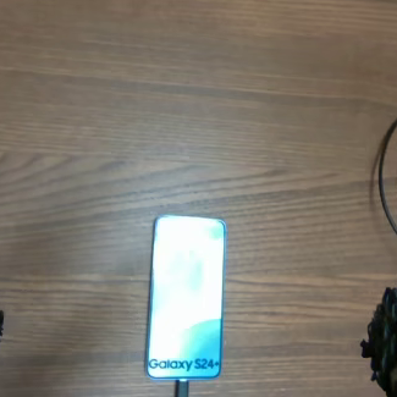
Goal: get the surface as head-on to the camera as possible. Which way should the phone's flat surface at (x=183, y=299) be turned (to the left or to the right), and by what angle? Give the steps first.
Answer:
Normal (right, down, forward): x=0.22, y=-0.16, z=-0.96
Result: turn it 10° to the left
